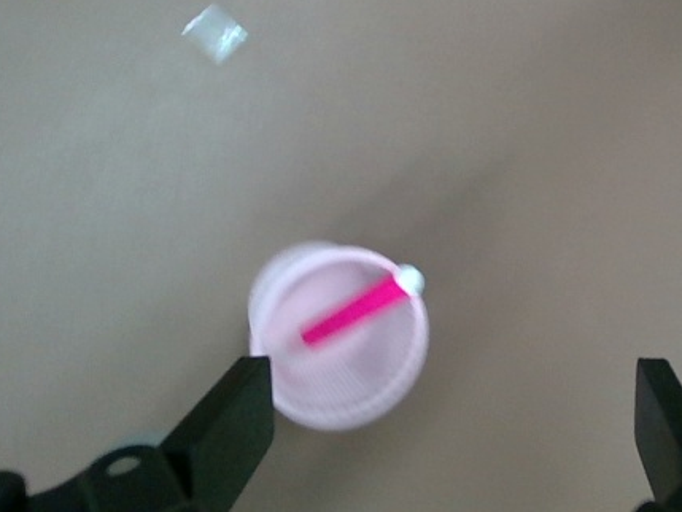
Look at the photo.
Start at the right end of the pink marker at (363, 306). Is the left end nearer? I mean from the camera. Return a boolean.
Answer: false
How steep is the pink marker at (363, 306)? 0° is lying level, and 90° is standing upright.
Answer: 48 deg
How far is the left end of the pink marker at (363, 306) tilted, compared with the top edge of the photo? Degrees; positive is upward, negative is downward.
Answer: -30
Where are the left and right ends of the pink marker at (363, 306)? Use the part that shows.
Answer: (303, 341) and (420, 273)
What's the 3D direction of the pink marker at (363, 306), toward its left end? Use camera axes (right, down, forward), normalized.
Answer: [-0.64, 0.41, 0.65]
